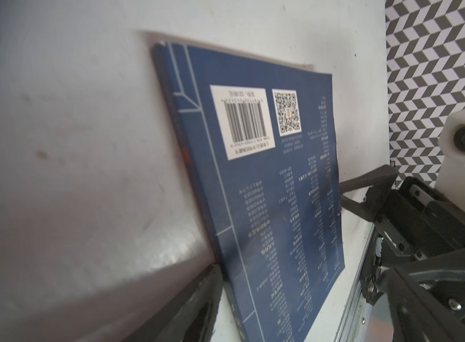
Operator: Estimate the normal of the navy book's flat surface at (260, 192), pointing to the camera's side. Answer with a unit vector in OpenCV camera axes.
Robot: x=0.59, y=0.02, z=-0.80
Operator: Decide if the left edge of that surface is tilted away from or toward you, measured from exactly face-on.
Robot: toward
